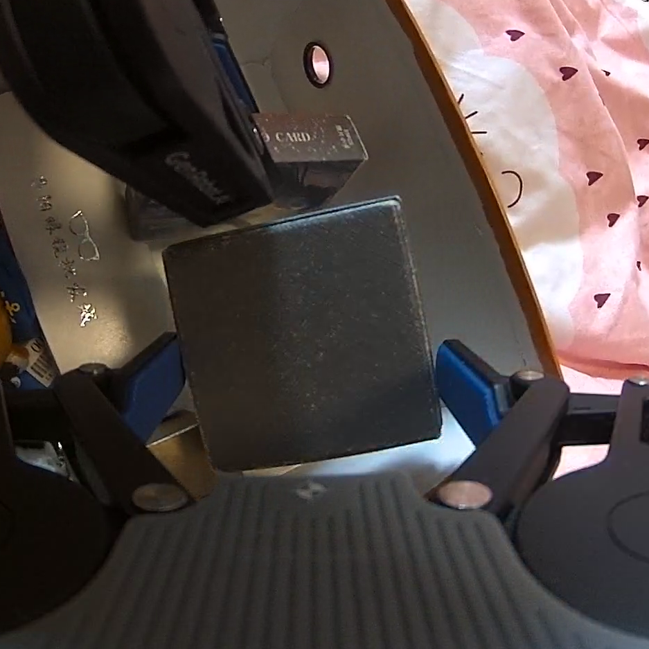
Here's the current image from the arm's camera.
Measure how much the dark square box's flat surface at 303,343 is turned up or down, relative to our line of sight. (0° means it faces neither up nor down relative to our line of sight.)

7° down

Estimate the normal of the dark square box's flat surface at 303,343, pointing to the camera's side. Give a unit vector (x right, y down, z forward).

x=0.04, y=0.09, z=-1.00

